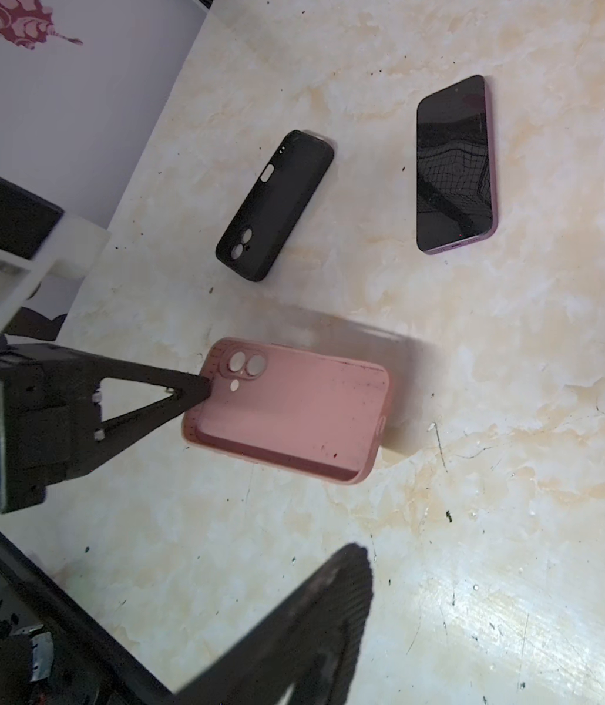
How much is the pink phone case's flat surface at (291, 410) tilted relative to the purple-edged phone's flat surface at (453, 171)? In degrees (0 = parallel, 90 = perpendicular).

11°

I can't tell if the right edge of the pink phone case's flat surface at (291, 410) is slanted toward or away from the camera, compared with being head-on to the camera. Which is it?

toward

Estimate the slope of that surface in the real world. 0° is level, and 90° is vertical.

10°

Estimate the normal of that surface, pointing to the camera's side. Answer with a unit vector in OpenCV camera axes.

x=-0.64, y=-0.25, z=-0.72

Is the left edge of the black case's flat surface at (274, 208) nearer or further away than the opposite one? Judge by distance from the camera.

further away

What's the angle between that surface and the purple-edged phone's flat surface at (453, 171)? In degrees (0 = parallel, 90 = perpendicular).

1°

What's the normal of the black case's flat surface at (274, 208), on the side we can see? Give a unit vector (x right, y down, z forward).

x=-0.77, y=-0.22, z=-0.59

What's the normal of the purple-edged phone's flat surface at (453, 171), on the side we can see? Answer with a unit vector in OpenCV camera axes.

x=-0.77, y=-0.21, z=-0.60

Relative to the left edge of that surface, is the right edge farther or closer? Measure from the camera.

closer

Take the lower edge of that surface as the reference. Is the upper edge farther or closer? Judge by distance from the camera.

farther

